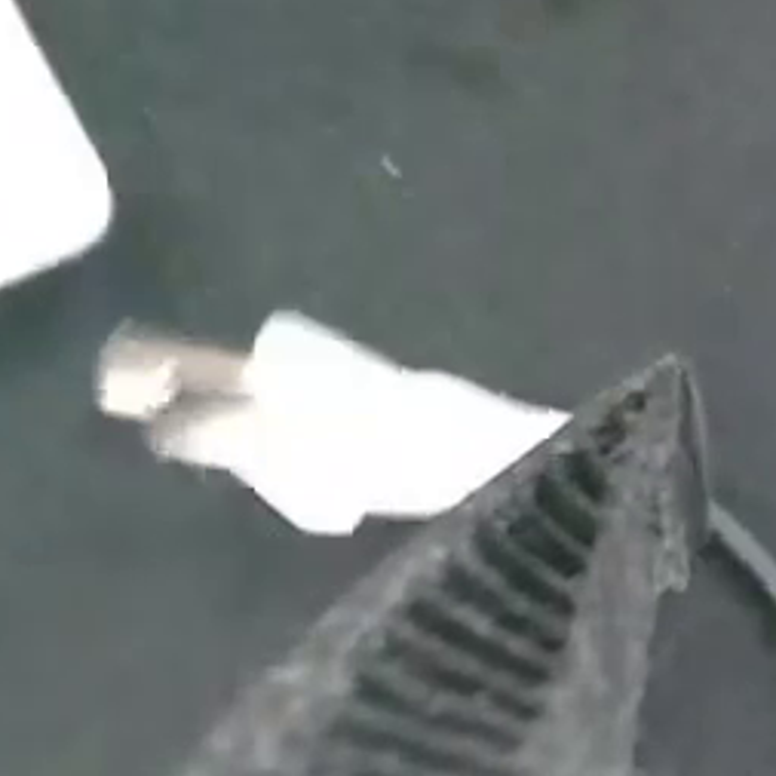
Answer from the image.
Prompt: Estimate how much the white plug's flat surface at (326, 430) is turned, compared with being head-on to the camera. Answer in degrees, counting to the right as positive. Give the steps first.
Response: Normal (right, down, forward): x=0.31, y=0.13, z=-0.94
Result: 16

